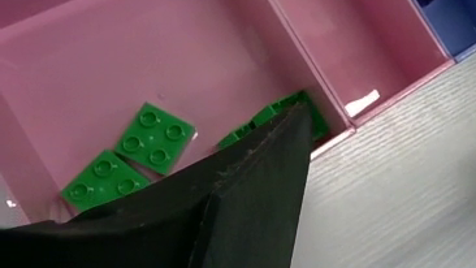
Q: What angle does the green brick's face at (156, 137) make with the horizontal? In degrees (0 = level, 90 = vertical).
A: 1°
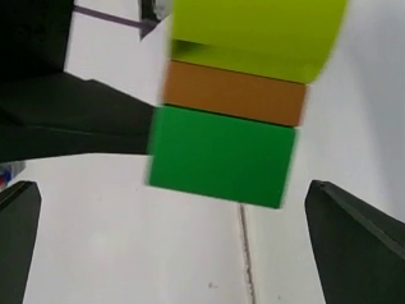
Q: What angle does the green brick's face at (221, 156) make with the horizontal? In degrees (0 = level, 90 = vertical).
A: 58°
